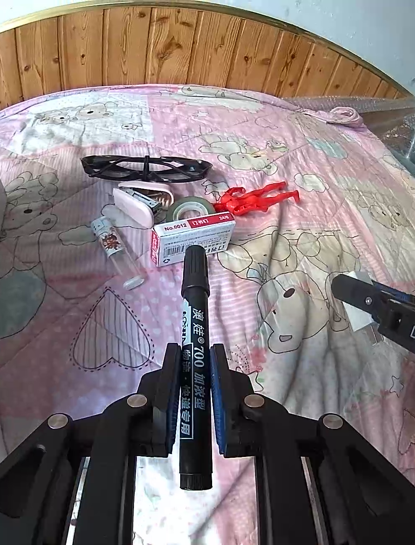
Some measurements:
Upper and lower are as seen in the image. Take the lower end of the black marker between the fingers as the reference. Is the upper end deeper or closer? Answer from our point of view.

deeper

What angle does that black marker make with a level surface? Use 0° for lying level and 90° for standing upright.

9°

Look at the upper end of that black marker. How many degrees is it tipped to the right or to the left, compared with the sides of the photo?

0°

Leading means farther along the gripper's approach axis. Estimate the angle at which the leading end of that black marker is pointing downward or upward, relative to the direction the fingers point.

36° up

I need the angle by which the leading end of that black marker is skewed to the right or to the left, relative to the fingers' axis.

0°

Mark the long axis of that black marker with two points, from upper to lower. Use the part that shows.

<195, 245> and <195, 490>

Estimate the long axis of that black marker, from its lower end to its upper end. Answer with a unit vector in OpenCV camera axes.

(-0.03, -0.75, 0.66)

